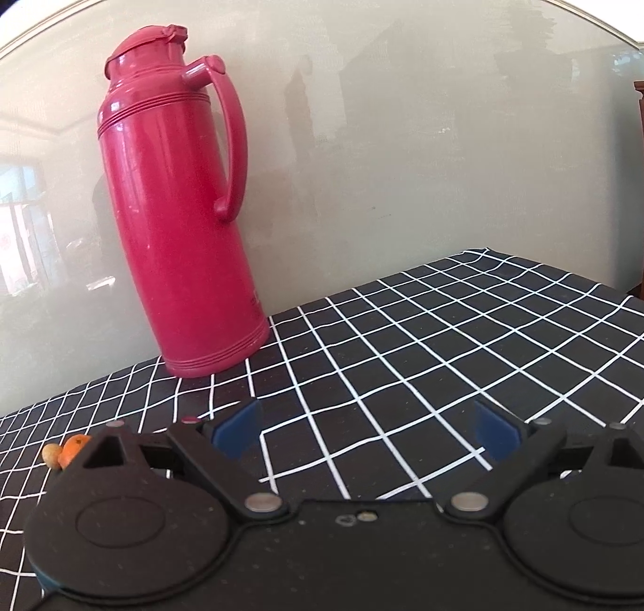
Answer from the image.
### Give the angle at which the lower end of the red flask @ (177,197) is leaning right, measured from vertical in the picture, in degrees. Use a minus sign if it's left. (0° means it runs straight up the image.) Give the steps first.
Ends: lower (225,368); upper (158,24)
Result: 11

